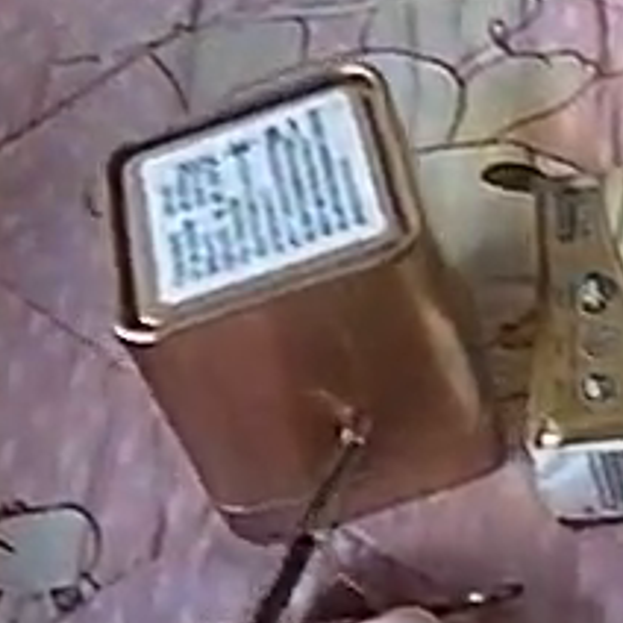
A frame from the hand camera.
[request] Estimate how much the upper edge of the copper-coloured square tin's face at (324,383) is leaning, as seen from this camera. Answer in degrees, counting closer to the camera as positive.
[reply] 42
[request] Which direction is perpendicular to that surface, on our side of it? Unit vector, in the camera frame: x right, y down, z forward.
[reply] (0.11, 0.64, -0.76)
